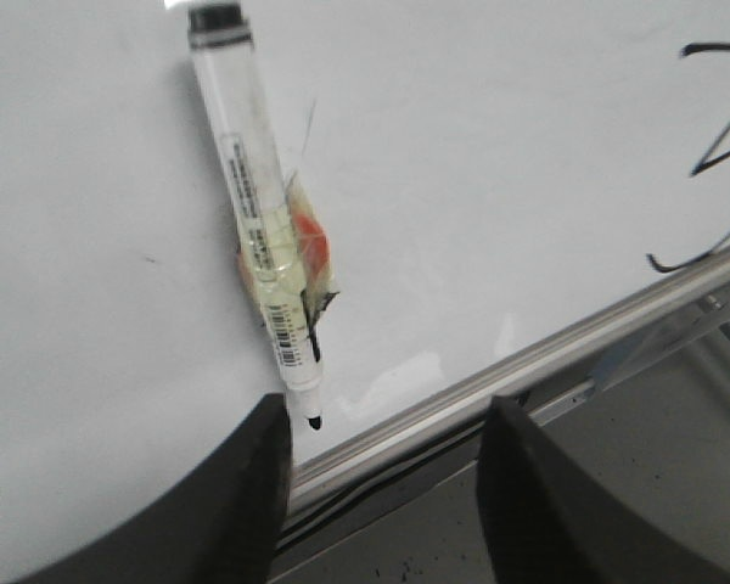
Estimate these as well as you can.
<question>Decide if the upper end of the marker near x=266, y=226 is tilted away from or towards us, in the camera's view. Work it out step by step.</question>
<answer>Ends: upper x=211, y=4; lower x=314, y=429
Axis, lower to upper (right, down, forward): x=-0.15, y=-0.86, z=-0.48
Result: Towards.</answer>
